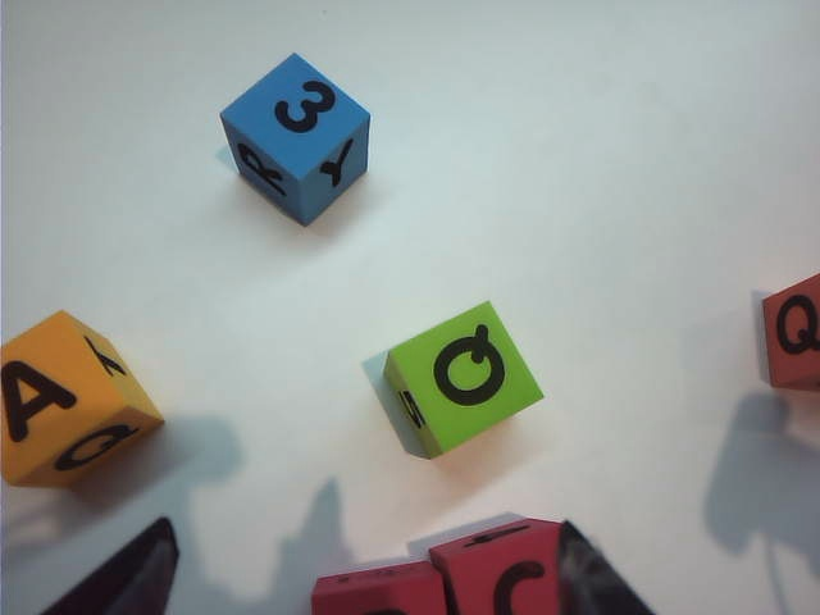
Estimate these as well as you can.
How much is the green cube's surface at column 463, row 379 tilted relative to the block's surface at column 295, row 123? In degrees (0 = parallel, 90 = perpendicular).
1°.
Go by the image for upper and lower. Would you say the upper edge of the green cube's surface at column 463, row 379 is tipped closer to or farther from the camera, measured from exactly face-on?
Farther.
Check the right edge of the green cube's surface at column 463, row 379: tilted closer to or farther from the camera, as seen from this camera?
Farther.
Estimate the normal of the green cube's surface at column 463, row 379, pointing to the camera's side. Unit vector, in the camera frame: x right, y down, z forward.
(0.10, -0.29, -0.95)
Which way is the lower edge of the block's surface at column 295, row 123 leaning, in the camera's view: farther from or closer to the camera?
Closer.
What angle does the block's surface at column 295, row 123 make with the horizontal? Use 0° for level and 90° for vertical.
0°.
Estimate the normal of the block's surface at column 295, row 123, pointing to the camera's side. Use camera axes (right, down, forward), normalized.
(0.10, -0.28, -0.95)
